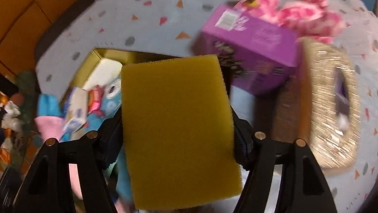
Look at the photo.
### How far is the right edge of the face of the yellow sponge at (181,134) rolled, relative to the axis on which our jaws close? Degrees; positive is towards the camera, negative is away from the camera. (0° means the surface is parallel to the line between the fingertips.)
6

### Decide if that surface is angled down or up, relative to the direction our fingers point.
Up

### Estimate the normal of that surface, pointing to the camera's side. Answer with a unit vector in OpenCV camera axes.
(-0.01, -0.14, -0.99)

